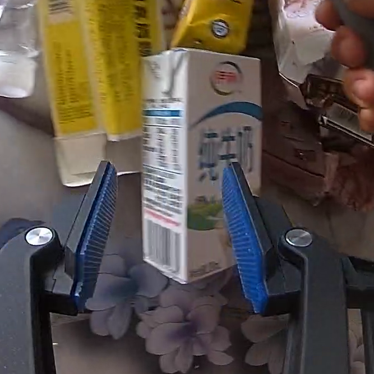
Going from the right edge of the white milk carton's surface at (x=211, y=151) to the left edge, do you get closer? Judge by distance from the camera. Yep.
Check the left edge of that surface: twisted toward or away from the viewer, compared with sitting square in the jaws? Toward.
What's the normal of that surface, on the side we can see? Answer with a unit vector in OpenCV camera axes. x=0.58, y=0.17, z=-0.79
